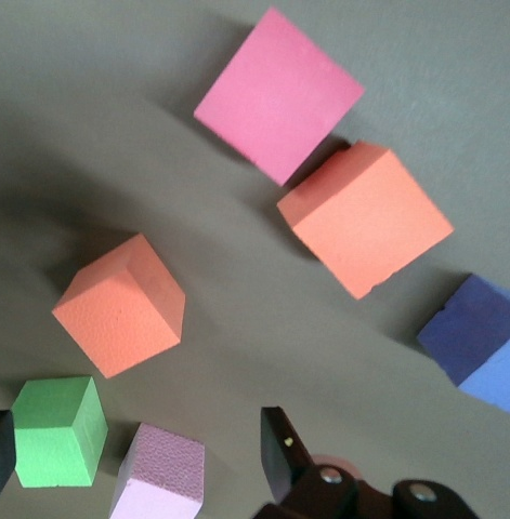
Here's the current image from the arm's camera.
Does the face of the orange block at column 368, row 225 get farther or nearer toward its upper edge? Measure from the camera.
nearer
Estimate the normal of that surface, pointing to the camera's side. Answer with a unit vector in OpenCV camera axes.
(0.06, 0.38, -0.92)
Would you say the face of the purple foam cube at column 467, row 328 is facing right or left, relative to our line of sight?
left
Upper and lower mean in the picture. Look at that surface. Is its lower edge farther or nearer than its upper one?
nearer
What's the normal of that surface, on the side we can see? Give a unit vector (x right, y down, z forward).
(-0.83, -0.45, -0.32)
